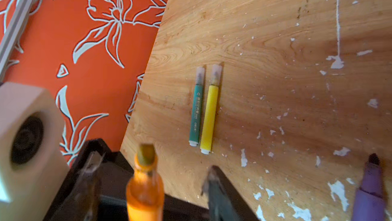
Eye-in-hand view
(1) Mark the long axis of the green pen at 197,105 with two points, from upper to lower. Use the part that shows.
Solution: 201,66 and 192,146
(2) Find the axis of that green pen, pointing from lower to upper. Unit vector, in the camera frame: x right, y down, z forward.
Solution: (0.13, -0.95, 0.29)
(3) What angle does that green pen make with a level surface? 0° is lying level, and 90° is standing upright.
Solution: 1°
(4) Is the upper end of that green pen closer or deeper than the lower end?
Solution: deeper
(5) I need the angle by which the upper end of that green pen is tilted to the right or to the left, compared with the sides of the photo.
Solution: 6° right
